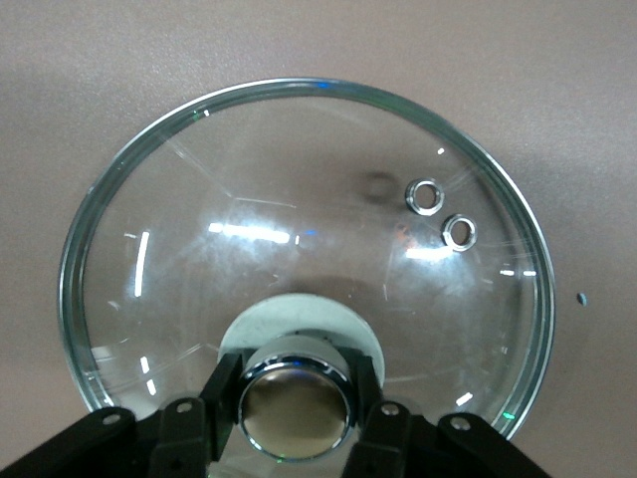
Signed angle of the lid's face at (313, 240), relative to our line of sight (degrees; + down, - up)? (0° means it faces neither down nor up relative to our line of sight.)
12

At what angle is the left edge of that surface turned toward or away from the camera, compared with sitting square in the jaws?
2° away from the camera.

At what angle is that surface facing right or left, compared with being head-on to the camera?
3° left.

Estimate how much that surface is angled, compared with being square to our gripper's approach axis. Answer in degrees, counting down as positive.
7

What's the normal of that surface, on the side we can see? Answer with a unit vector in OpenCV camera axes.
(-0.03, 0.21, -0.98)

